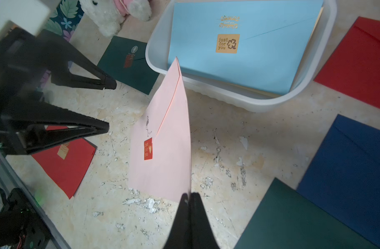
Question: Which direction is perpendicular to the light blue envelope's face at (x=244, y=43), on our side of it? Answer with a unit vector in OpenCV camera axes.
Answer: (-0.46, 0.20, -0.86)

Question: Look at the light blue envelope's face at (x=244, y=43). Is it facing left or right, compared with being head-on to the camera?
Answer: left

